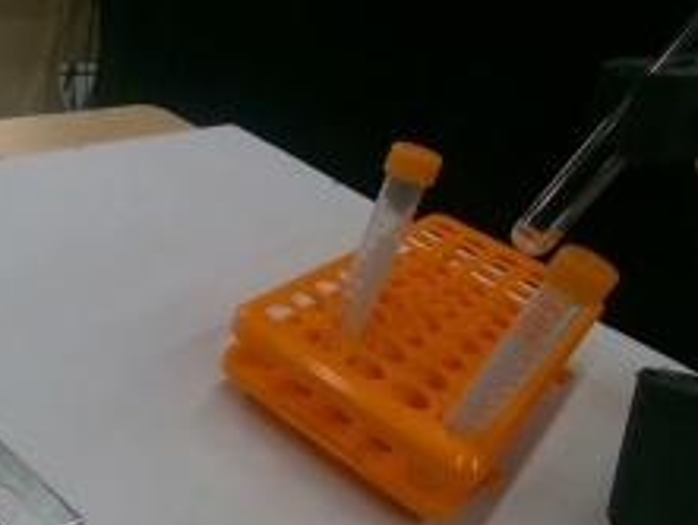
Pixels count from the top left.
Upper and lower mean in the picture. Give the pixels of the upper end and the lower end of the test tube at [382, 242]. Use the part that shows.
[420, 146] and [345, 331]
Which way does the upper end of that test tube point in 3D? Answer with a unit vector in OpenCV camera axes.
(0.33, -0.88, -0.34)
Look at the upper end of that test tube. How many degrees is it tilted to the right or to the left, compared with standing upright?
left by 2 deg
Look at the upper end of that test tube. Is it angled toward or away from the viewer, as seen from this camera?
toward
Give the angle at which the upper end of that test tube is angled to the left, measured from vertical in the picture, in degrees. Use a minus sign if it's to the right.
-22
